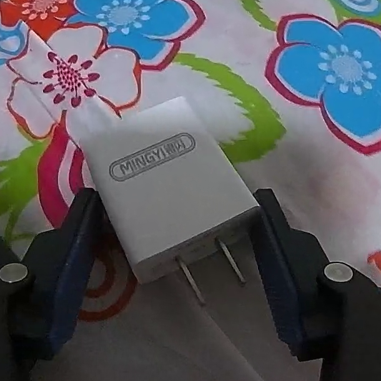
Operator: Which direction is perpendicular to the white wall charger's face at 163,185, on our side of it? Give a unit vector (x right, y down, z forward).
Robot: x=0.01, y=-0.43, z=-0.90
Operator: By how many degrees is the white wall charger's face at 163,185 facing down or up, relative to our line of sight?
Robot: 26° up
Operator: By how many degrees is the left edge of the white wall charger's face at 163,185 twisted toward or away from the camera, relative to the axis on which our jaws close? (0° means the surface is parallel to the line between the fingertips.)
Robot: 1° away
